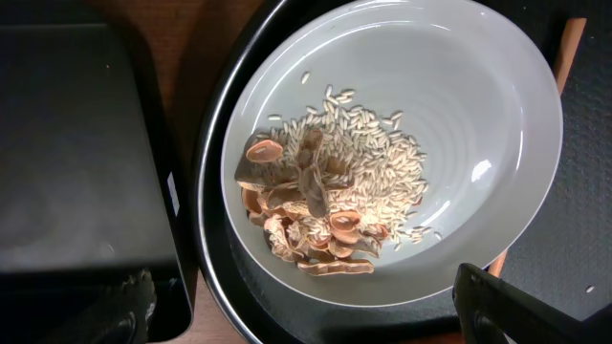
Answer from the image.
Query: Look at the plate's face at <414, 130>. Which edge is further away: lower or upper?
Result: lower
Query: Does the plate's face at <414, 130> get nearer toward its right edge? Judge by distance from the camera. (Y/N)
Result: N
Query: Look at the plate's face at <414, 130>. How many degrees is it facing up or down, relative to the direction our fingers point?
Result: up by 2 deg
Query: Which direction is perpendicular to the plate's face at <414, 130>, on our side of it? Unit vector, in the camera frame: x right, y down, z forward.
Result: x=0.08, y=0.40, z=-0.91
